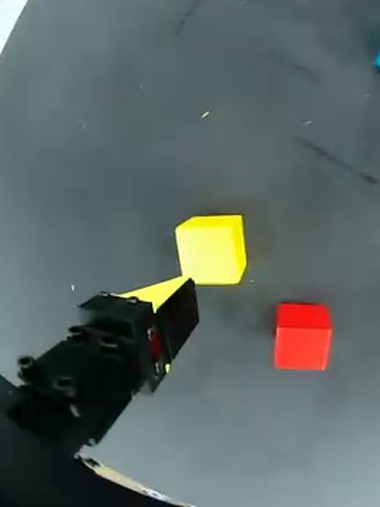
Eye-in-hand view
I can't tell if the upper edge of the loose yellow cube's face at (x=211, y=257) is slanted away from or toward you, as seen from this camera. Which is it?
toward
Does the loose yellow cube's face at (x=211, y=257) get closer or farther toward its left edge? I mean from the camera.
farther
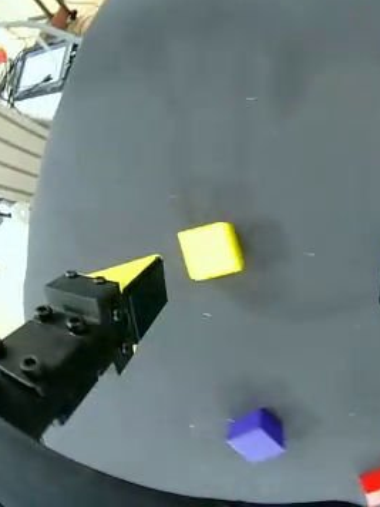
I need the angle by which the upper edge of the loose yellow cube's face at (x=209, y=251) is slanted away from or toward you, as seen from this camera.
4° toward
